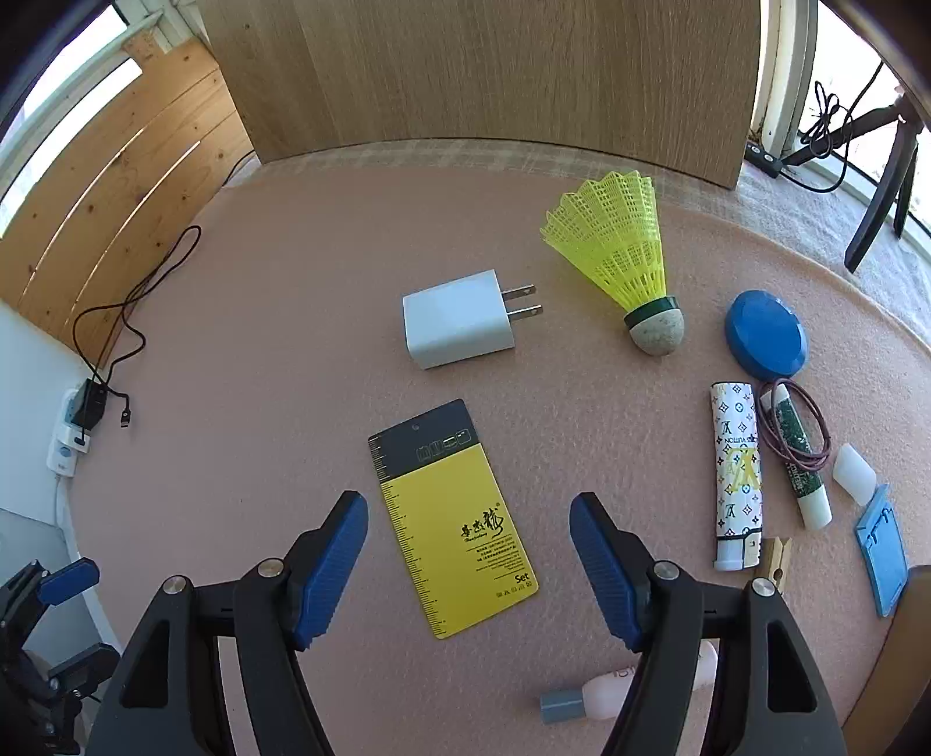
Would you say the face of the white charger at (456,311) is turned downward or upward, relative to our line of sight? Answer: upward
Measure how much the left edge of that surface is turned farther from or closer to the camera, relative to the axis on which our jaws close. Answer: farther from the camera by 14 degrees
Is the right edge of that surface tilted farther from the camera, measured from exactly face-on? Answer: no
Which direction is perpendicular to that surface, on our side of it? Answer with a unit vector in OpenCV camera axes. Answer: x=-0.24, y=-0.37, z=-0.90
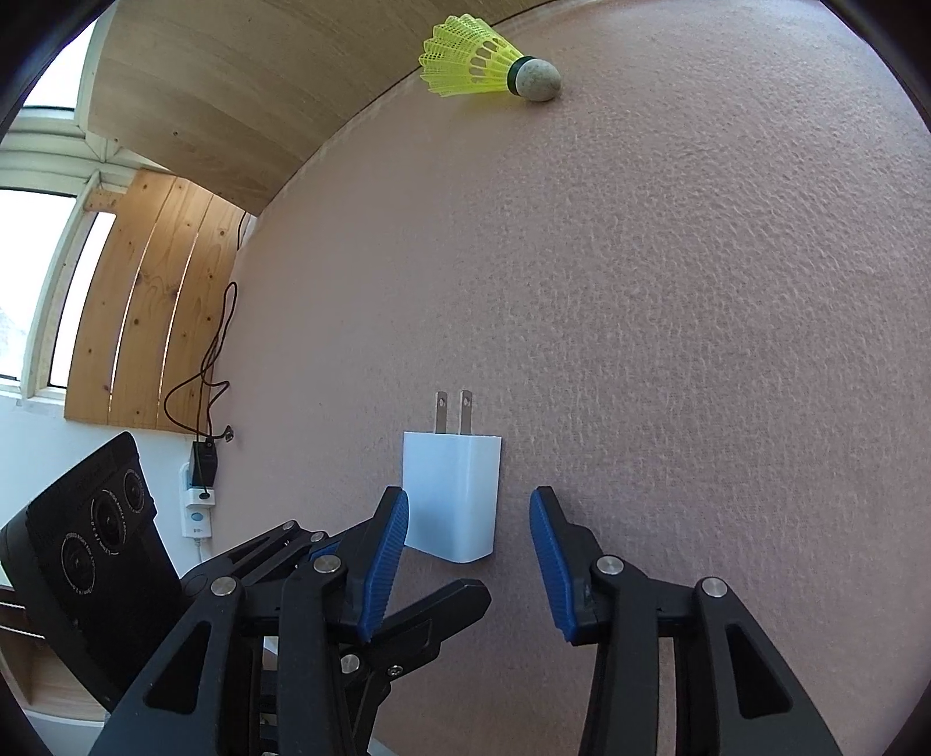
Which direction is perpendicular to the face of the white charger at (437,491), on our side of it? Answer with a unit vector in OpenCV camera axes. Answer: x=-0.64, y=-0.16, z=-0.75
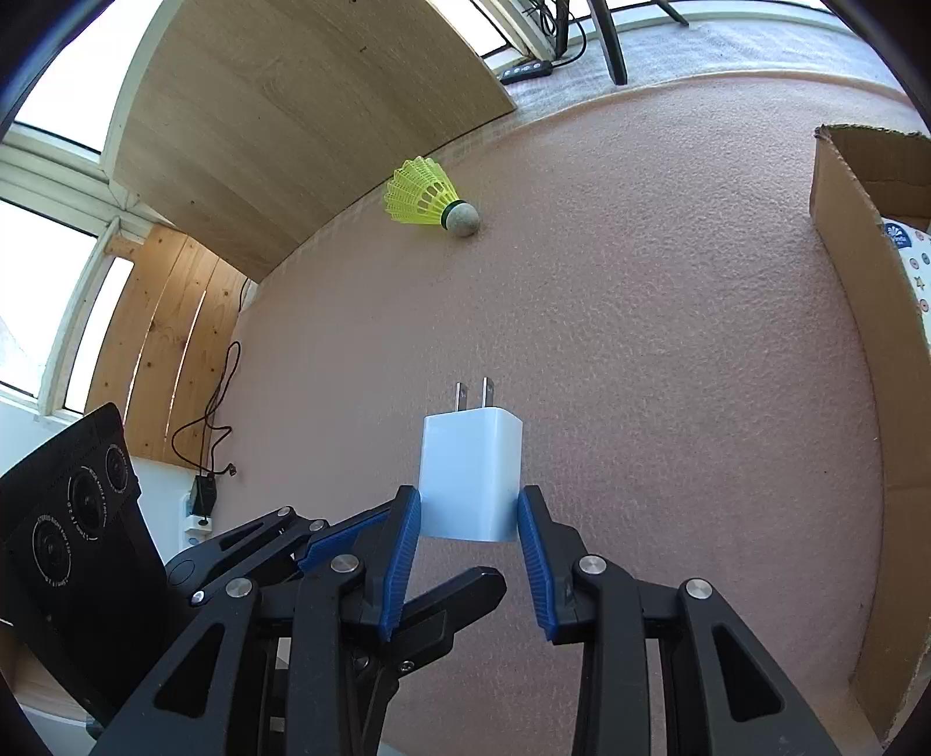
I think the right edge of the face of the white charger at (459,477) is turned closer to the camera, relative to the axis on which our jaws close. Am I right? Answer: yes
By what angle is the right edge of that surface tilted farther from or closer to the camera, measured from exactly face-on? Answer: closer to the camera by 29 degrees
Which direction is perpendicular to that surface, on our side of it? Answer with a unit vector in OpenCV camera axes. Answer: x=-0.47, y=-0.38, z=-0.80
